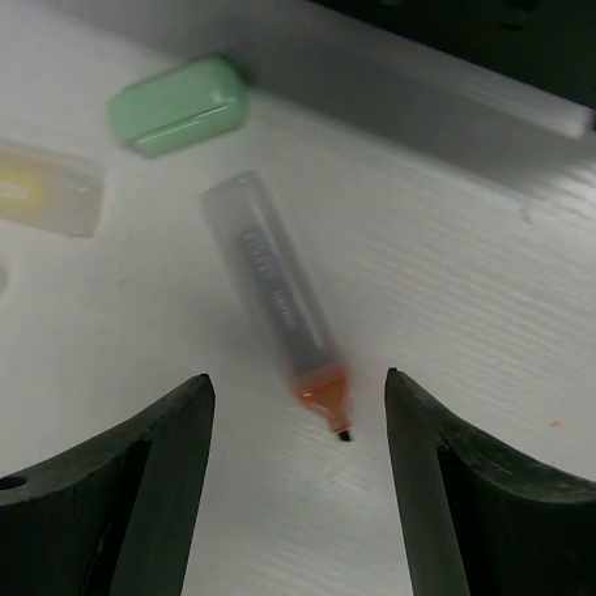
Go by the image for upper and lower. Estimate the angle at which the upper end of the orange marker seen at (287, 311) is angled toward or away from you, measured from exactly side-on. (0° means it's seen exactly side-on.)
away from me by 2°
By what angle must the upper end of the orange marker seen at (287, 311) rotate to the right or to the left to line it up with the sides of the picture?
turn it to the right by 26°
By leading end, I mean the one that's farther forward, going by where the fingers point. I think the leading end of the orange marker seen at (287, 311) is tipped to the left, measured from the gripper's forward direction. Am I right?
yes
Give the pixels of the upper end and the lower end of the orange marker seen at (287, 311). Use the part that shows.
(225, 180) and (349, 440)
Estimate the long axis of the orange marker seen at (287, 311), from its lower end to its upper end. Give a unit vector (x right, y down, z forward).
x=-0.43, y=-0.90, z=0.05
